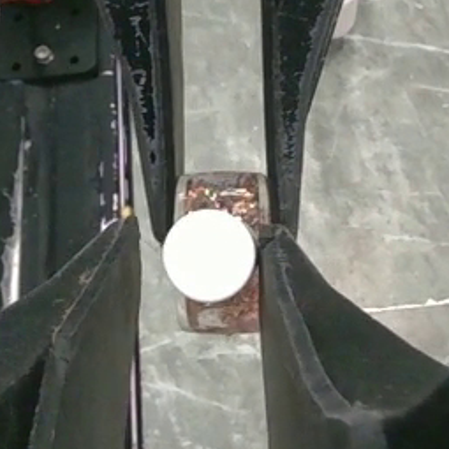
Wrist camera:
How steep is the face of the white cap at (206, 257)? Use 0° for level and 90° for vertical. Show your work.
Normal (right, down, forward): [-0.10, -0.12, -0.99]
Up: [-0.08, -0.31, -0.95]
Result: 11°
